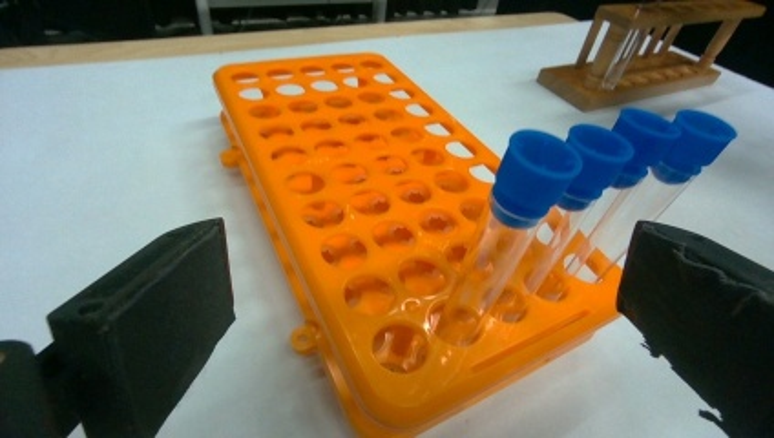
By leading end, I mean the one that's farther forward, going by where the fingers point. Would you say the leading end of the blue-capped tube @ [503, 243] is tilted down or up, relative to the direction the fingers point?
Down

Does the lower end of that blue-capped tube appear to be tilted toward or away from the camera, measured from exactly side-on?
Away from the camera

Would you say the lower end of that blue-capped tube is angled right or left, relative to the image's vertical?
Left

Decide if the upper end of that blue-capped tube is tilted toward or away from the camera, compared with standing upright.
Toward the camera

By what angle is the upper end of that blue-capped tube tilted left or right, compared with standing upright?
1 degree left

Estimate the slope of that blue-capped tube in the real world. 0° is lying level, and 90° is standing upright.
80 degrees

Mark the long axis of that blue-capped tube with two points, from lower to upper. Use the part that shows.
[456, 346] and [550, 135]

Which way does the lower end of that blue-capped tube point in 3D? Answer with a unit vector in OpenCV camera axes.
x=-0.02, y=0.62, z=0.79

